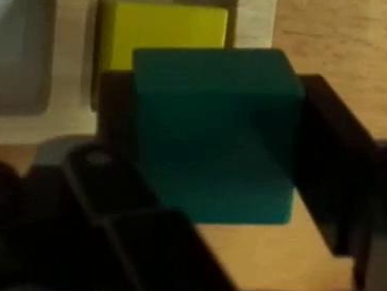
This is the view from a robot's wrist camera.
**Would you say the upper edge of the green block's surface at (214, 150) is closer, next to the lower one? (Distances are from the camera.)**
yes

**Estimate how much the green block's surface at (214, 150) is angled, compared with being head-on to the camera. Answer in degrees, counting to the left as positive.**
-12

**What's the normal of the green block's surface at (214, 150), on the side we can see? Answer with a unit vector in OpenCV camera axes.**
[0.15, 0.48, -0.86]

